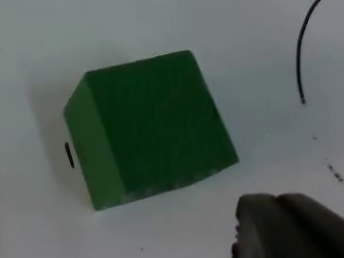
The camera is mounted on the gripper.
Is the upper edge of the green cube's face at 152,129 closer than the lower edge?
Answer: No.
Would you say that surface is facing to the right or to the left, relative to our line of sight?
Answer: To the right.
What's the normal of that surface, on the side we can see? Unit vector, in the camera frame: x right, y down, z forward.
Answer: (0.27, -0.29, -0.92)
